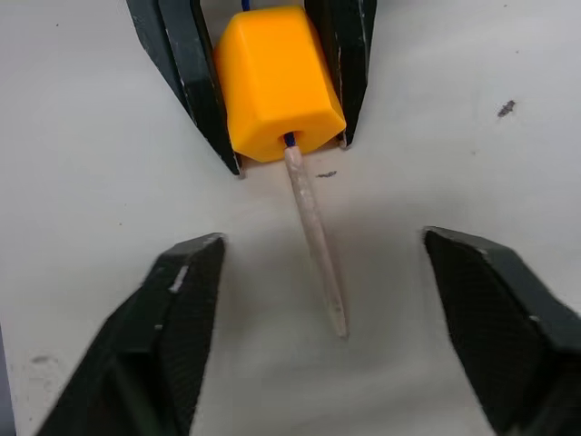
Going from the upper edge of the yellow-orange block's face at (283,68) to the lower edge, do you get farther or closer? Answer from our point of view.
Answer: closer
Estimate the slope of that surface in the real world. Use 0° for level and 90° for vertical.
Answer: 5 degrees
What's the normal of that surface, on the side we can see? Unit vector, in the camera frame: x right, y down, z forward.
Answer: x=0.08, y=-0.17, z=-0.98
